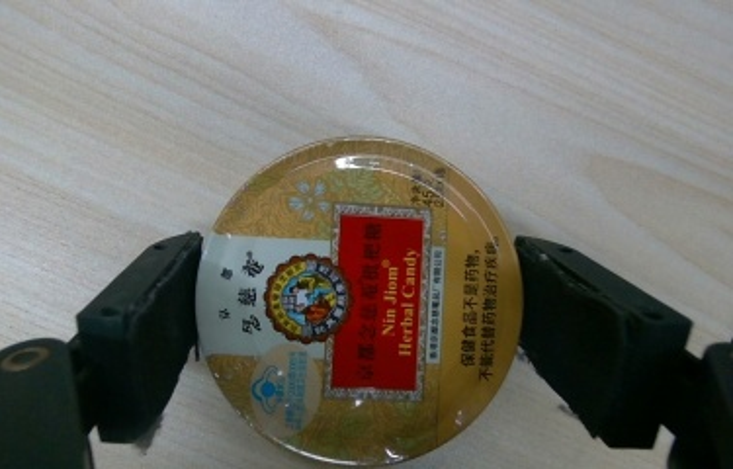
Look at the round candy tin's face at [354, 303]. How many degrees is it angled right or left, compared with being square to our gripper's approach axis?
right by 3°

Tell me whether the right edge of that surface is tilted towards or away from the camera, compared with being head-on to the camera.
away from the camera

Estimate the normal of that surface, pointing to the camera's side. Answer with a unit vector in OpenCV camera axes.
(0.17, -0.03, -0.98)

